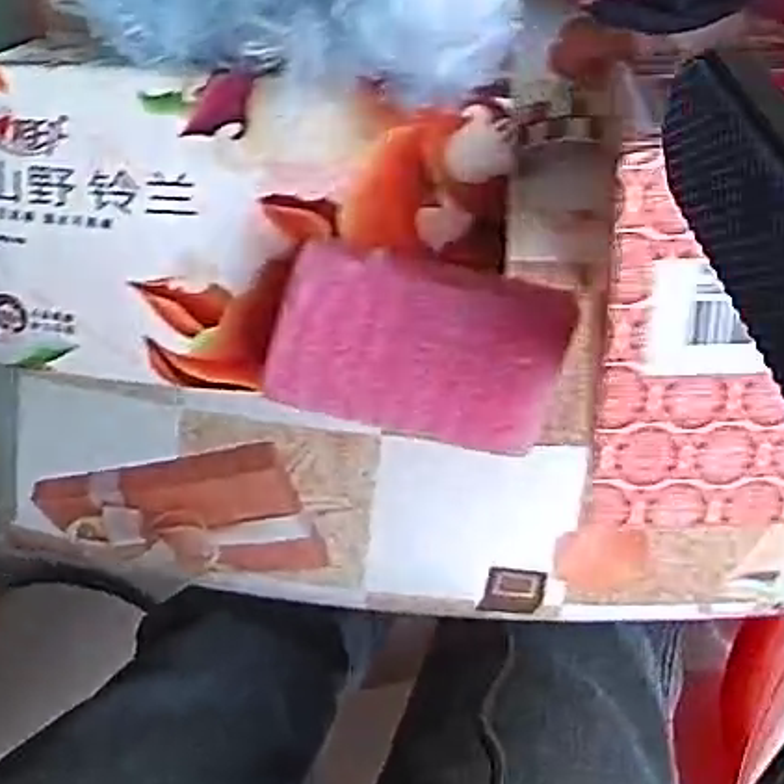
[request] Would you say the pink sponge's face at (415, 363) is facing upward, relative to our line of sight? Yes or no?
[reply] No
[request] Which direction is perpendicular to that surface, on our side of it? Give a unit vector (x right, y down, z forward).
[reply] x=-0.12, y=0.42, z=-0.90
